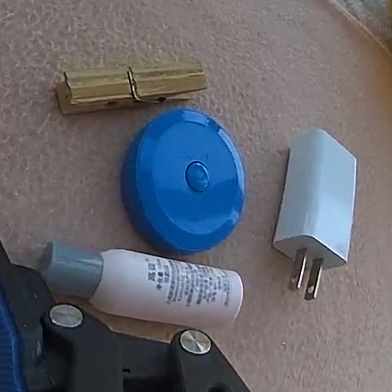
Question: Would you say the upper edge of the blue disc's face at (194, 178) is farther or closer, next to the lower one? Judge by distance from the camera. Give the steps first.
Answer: Normal (right, down, forward): (0.57, -0.20, -0.80)
Result: farther

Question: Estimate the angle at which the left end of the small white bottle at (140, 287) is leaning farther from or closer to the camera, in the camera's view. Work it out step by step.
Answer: Ends: left (39, 260); right (239, 309)
Axis, right to left (right, down, forward): (-0.86, -0.25, -0.43)
Result: closer by 24°

